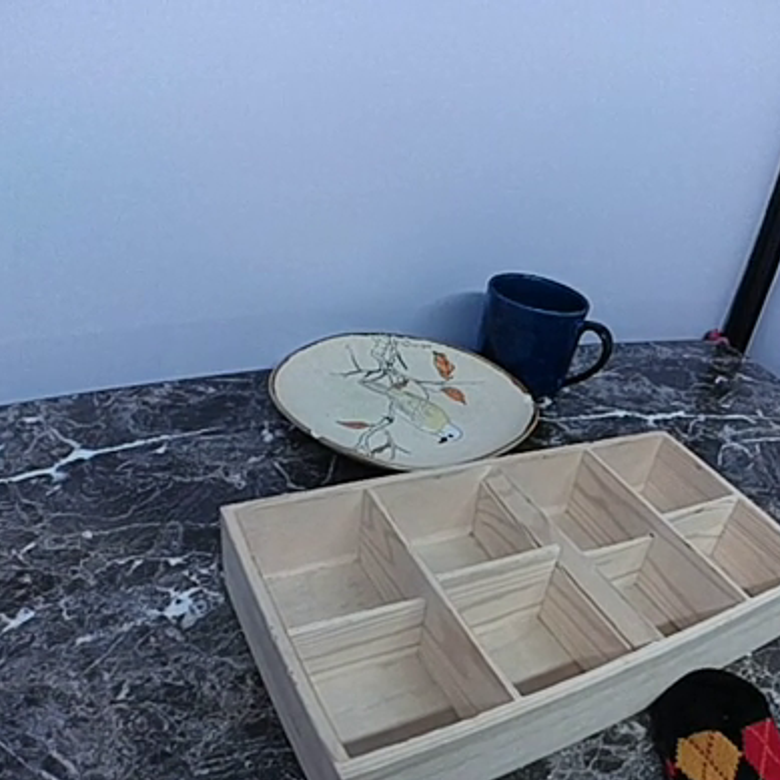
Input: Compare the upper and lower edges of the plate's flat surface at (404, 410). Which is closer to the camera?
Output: the lower edge
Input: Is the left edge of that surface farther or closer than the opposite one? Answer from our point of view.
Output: closer
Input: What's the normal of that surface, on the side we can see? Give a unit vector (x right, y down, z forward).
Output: [0.12, -0.87, -0.48]
